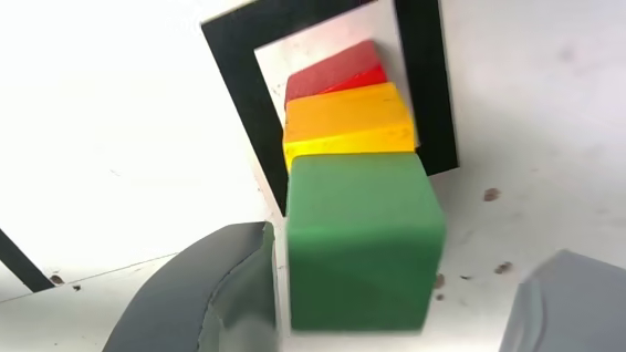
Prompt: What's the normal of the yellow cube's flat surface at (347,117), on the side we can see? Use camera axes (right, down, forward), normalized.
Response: x=-0.16, y=-0.85, z=-0.50

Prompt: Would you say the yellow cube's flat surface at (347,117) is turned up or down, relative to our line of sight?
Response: Up

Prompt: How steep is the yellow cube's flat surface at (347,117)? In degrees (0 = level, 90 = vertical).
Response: 88°

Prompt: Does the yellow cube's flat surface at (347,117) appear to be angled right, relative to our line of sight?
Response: Nope

